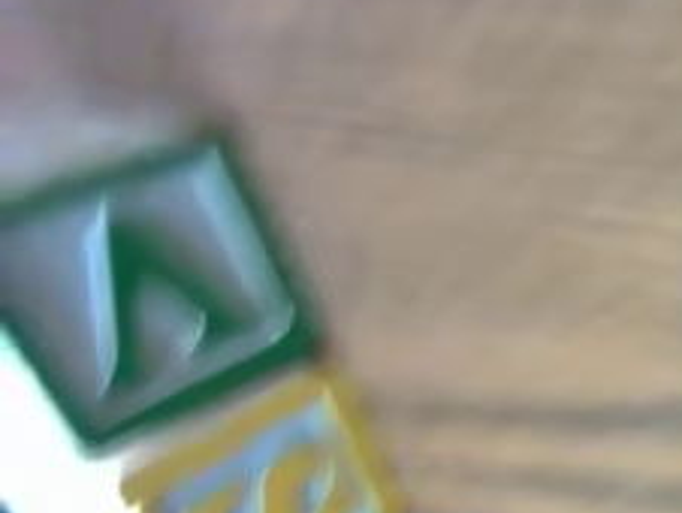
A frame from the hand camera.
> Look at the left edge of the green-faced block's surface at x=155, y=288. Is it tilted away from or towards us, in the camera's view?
Towards us.
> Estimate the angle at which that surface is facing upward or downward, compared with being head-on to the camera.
Downward by 9 deg.
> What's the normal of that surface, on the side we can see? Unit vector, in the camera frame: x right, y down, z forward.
[0.55, 0.13, -0.82]
